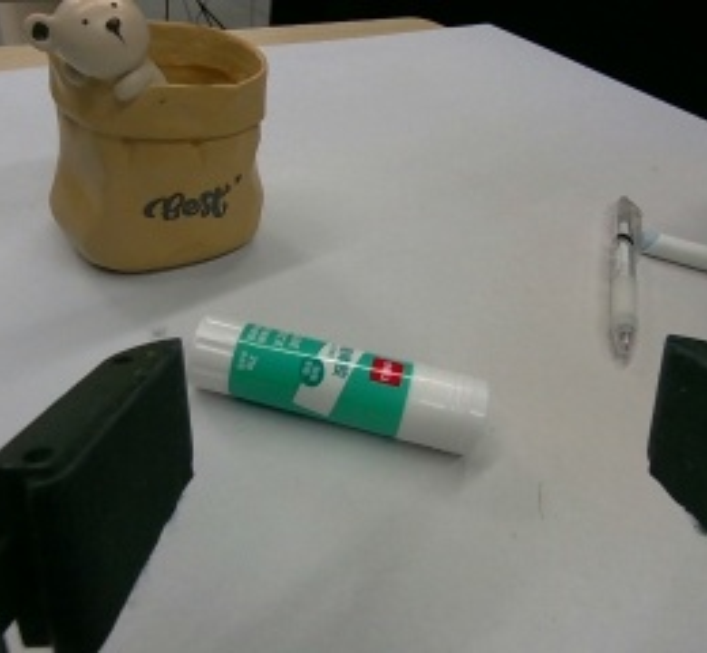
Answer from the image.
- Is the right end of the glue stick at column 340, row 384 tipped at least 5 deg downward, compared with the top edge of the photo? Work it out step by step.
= Ends: right column 487, row 420; left column 189, row 348
Result: Yes.
